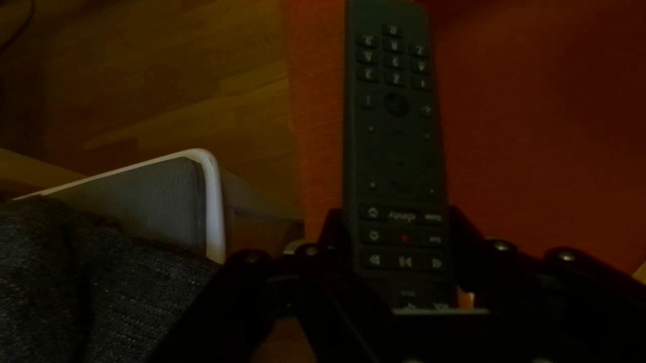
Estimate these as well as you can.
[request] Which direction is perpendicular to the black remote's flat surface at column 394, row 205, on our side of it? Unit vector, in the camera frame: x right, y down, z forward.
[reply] x=0.15, y=-0.38, z=-0.91
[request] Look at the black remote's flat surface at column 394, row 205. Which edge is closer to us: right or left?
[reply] Left.
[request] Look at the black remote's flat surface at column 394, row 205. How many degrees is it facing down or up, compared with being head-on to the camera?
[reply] Up by 20°.
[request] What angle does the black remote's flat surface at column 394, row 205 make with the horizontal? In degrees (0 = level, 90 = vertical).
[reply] 29°.
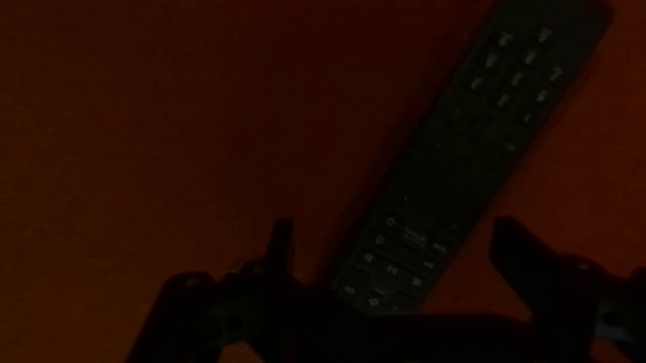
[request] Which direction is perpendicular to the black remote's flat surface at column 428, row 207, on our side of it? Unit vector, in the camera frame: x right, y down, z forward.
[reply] x=0.01, y=0.14, z=-0.99
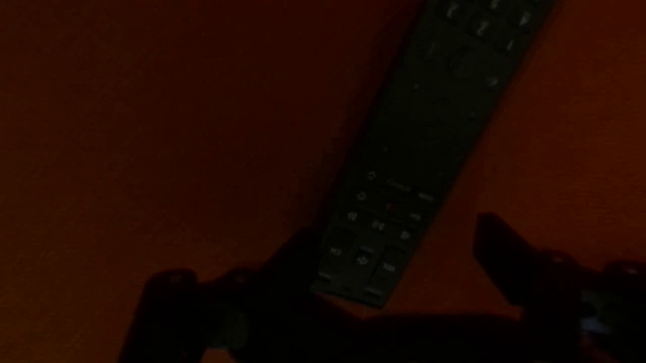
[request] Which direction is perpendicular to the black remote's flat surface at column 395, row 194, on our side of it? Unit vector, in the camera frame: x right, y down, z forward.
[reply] x=0.13, y=0.26, z=-0.96
